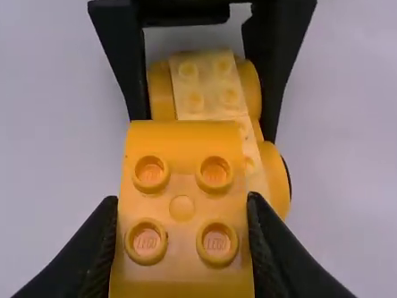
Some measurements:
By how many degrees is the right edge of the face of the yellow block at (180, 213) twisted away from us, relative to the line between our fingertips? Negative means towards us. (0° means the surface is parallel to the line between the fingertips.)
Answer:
1
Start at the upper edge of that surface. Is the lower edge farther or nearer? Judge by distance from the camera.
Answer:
nearer
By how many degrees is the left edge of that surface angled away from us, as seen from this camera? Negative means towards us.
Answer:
-1
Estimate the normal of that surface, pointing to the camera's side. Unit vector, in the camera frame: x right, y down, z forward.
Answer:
[0.06, -0.42, -0.91]
